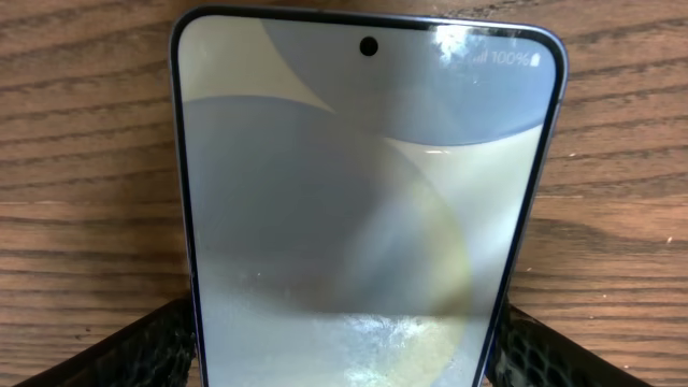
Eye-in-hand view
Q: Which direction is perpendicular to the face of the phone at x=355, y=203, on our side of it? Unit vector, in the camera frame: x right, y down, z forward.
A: (0.00, 0.33, -0.94)
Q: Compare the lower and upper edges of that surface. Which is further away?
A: the lower edge
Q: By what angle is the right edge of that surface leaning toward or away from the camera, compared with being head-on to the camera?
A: 2° away from the camera
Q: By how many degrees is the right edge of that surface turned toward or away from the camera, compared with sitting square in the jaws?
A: 0°
